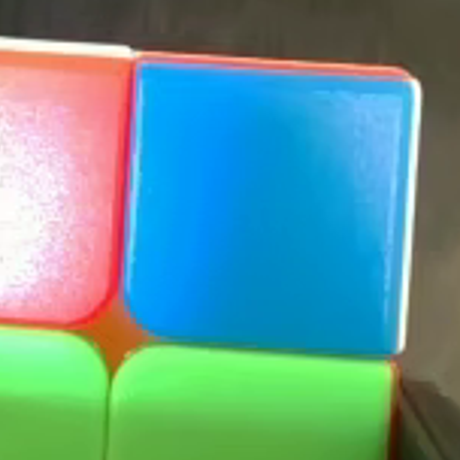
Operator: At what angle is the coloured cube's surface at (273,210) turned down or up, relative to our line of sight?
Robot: 0 deg.
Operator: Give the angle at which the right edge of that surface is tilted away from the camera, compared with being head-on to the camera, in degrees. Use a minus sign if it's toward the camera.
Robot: 6
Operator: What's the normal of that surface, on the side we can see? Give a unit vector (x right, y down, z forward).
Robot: [0.07, 0.02, -1.00]
